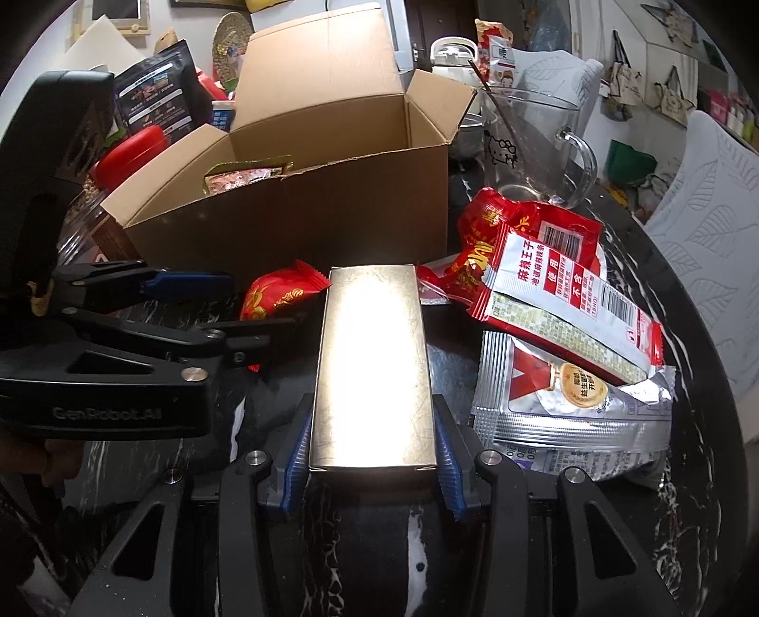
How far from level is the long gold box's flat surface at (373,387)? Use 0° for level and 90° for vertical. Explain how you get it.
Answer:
Normal (right, down, forward): [-0.06, -0.66, -0.75]
Up: [-0.12, -0.65, -0.75]
Result: 4 degrees
